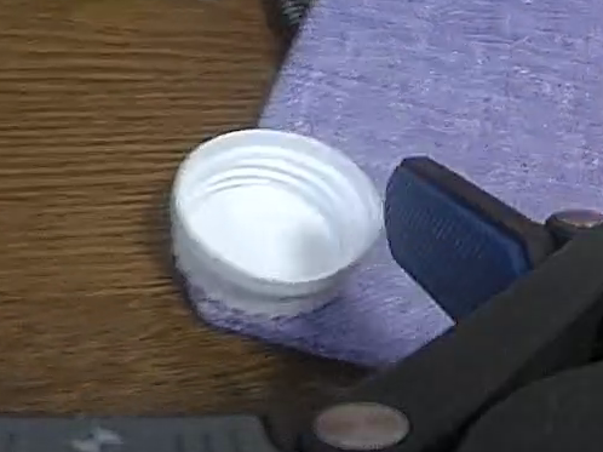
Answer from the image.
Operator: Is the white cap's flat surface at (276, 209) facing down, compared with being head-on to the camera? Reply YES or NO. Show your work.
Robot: Normal (right, down, forward): (0.29, -0.54, -0.79)
Result: NO
